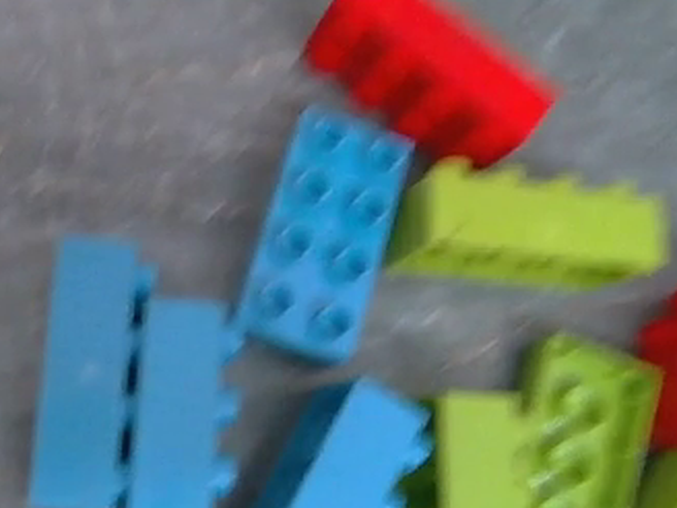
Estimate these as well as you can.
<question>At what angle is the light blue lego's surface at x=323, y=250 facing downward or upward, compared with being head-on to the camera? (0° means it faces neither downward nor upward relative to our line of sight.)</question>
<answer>14° up</answer>
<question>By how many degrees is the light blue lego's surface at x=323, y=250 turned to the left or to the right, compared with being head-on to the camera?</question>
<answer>19° right</answer>
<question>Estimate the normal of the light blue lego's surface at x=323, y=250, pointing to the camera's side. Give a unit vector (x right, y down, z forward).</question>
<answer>(0.33, -0.23, -0.92)</answer>
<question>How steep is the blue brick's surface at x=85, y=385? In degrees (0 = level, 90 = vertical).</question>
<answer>3°</answer>
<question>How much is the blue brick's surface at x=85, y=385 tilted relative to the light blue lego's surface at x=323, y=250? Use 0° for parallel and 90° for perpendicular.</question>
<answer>3°</answer>
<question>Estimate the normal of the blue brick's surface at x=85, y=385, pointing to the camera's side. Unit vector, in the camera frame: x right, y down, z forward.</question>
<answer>(0.28, -0.24, -0.93)</answer>
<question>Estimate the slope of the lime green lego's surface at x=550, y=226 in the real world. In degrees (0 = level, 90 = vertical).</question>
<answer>0°</answer>
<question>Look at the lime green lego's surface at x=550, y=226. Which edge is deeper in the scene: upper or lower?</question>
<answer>upper</answer>
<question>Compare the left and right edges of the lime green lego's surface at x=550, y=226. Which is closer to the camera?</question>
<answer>left</answer>
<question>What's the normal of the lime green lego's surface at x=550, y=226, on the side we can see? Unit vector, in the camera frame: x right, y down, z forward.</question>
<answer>(0.34, -0.23, -0.91)</answer>
